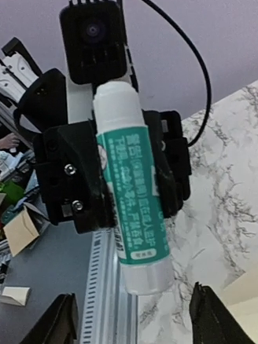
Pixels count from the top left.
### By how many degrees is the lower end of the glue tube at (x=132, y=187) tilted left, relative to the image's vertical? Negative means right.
-10

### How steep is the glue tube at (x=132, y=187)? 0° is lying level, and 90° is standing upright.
44 degrees

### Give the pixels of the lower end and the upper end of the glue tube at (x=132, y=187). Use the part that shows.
(x=151, y=294) and (x=113, y=81)

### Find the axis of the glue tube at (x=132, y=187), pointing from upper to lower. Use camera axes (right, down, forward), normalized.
(0.18, 0.98, -0.03)

